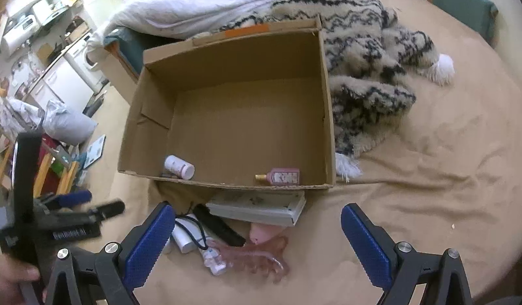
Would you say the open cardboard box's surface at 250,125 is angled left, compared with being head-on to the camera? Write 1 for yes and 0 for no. 1
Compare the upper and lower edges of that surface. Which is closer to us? lower
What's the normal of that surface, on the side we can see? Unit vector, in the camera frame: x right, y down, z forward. (-0.26, -0.25, -0.93)
